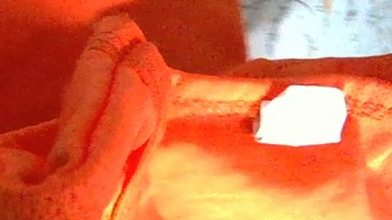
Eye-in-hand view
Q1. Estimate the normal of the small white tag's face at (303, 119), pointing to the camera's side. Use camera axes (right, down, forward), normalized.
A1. [0.46, 0.24, -0.85]

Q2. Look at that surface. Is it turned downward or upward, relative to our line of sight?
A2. Downward.

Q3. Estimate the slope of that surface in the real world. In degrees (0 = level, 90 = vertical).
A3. 31 degrees.

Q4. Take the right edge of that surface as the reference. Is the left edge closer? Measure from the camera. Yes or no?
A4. Yes.

